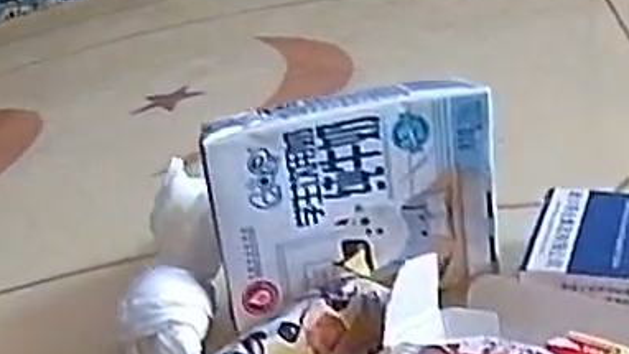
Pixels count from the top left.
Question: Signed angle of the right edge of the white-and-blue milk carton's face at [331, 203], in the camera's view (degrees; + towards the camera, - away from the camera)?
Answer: -8

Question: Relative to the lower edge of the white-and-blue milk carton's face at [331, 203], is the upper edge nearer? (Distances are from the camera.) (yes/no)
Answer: yes

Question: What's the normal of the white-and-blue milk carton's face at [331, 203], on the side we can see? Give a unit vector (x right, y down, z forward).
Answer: (0.11, 0.18, -0.98)

